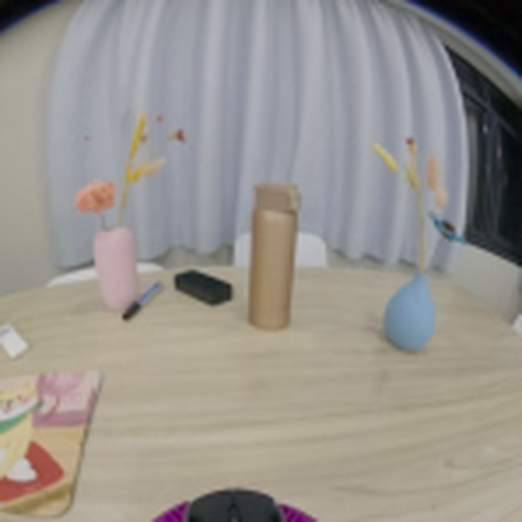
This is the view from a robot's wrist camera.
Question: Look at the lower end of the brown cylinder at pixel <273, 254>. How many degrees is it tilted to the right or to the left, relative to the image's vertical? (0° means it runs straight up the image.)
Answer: Left by 5 degrees.

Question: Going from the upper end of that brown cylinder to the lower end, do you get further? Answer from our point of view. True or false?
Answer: True.

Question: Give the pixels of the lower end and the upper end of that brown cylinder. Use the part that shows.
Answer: <266, 328> and <279, 182>

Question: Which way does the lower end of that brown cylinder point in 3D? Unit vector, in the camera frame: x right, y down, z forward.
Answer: x=-0.07, y=0.96, z=0.28

